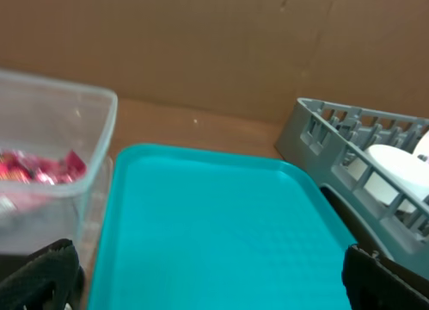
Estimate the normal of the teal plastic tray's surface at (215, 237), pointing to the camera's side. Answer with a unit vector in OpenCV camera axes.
(0.24, -0.83, -0.51)
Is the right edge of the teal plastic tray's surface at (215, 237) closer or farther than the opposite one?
Farther
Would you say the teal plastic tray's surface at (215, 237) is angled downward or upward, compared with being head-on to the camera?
Up
